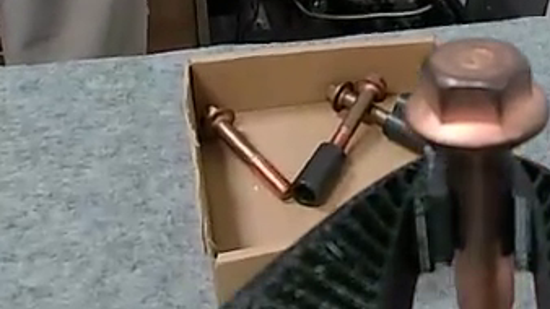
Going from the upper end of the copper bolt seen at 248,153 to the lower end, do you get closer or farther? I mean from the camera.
closer
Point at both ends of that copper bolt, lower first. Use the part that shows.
289,196 and 206,108
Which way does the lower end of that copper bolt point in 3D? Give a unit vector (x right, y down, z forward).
x=0.59, y=0.63, z=-0.51
